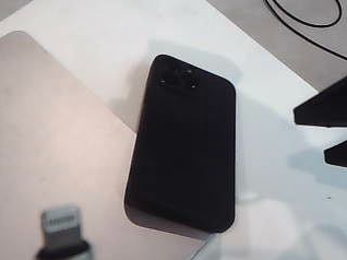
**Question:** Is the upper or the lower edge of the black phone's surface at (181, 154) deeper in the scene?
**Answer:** Upper.

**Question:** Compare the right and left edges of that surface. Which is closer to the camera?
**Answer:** Left.

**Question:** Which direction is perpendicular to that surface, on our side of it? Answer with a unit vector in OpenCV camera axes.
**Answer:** (0.43, -0.62, -0.65)

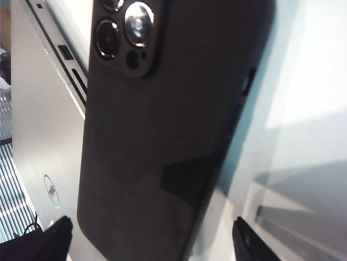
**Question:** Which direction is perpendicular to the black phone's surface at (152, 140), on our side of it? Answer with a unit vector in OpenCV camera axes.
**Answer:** (-0.59, 0.22, -0.78)

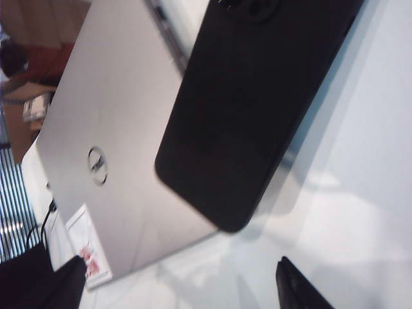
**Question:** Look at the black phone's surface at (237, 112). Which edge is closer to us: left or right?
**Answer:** Right.

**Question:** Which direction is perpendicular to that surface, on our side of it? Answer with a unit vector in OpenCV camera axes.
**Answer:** (-0.55, 0.10, -0.83)

